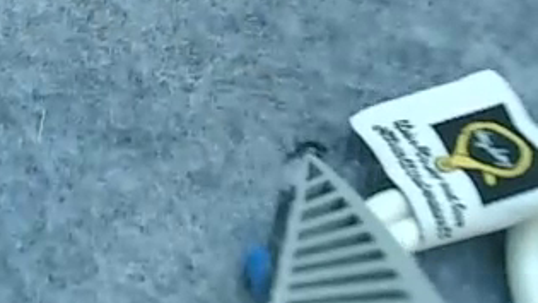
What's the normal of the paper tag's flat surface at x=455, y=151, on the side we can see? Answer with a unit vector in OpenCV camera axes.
(0.10, -0.36, -0.93)

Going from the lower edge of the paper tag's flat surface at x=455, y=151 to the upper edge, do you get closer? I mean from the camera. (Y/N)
N

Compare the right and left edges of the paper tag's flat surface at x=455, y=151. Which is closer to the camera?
left

